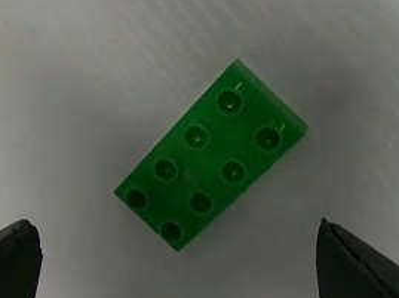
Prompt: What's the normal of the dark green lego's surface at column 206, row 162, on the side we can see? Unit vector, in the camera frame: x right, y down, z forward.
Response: x=-0.26, y=0.24, z=-0.94

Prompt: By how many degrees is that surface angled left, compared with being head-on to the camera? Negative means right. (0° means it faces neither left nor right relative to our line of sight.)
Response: 15

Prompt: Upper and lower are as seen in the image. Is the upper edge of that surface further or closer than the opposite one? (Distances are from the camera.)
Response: Closer

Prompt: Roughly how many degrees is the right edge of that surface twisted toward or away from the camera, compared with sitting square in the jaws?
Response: Toward by 14 degrees

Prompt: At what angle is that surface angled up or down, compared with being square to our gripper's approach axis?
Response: Up by 34 degrees

